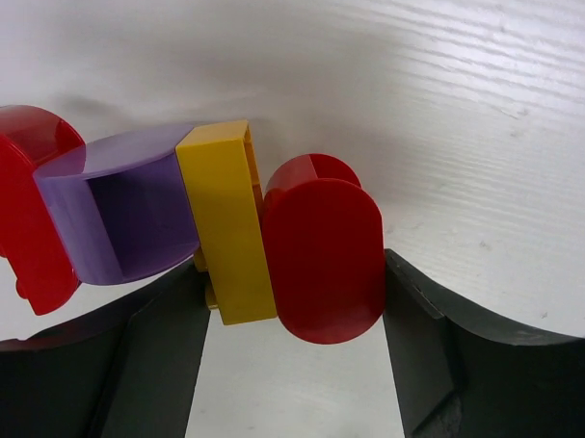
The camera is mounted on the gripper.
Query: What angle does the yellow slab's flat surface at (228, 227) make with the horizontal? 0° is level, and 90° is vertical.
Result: 15°
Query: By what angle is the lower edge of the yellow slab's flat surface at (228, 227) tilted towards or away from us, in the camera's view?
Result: away from us by 24°
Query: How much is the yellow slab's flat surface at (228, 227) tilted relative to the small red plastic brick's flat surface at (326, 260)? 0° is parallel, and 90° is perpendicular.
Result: 3°
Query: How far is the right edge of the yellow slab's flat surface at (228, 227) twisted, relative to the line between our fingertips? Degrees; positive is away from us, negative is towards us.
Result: 6
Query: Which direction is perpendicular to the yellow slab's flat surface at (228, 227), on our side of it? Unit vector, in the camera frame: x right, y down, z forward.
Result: [0.07, 0.39, -0.92]
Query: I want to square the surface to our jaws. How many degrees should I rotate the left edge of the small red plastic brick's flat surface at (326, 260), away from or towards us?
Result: turn it away from us by 4°
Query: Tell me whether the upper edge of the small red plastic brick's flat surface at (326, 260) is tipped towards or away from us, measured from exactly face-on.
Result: towards us
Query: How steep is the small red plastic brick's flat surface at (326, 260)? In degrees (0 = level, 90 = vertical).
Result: 13°
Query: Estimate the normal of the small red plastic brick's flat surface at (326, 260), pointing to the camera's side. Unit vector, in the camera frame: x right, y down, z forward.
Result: [0.02, 0.36, -0.93]
